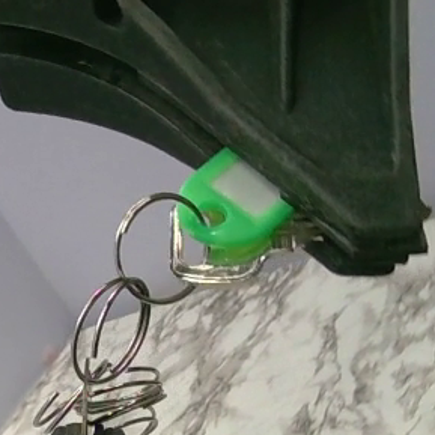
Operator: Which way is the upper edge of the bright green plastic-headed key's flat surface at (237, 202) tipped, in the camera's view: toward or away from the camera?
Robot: away from the camera
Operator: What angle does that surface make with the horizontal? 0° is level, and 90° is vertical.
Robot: 46 degrees
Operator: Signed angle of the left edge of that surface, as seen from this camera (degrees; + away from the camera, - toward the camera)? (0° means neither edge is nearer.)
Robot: -5
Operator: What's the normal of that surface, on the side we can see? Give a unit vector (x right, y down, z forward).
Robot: [0.04, -0.57, -0.82]
